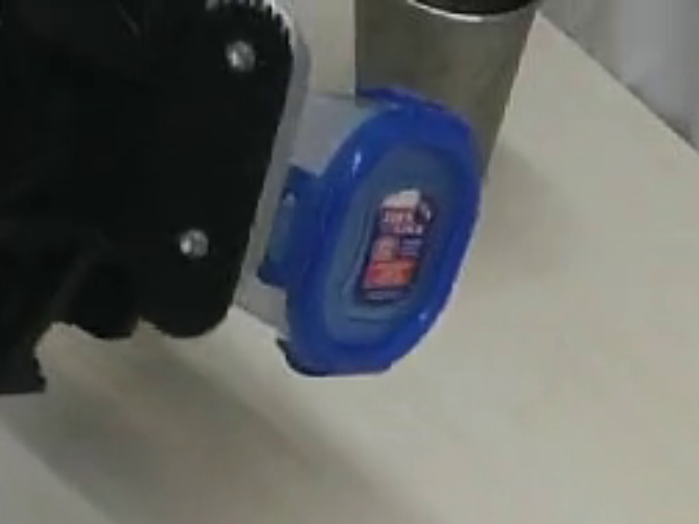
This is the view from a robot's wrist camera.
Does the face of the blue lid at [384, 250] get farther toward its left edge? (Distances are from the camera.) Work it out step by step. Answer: Normal (right, down, forward): [0.64, 0.46, -0.62]
Result: No.
